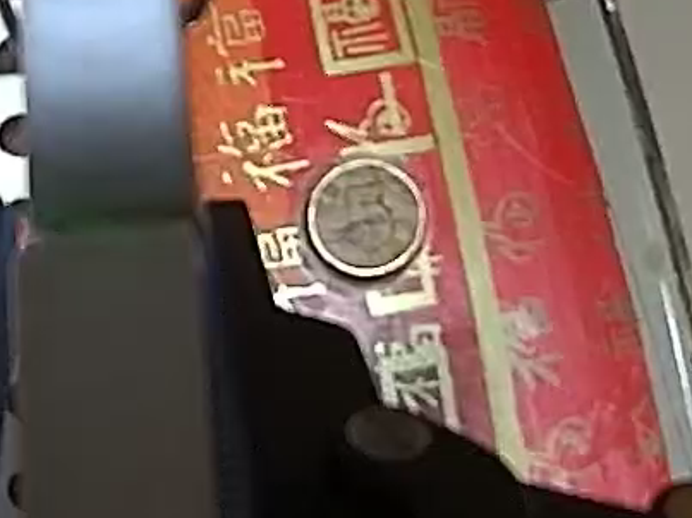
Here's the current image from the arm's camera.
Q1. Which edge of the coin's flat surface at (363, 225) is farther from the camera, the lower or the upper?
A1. The upper edge

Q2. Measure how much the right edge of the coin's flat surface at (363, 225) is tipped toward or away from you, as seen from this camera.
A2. Away from me by 8 deg

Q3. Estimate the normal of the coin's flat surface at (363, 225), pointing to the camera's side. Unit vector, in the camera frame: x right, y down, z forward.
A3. (0.12, -0.20, -0.97)

